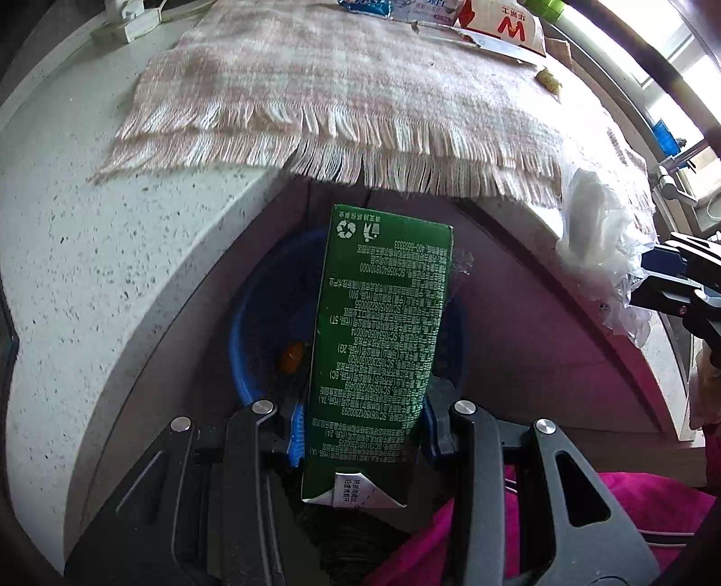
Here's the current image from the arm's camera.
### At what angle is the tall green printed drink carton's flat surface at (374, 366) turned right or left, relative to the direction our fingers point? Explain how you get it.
Normal (right, down, forward): (0.00, -0.02, -1.00)
Fingers: (-0.01, -0.29, 0.96)
Result: left by 1 degree

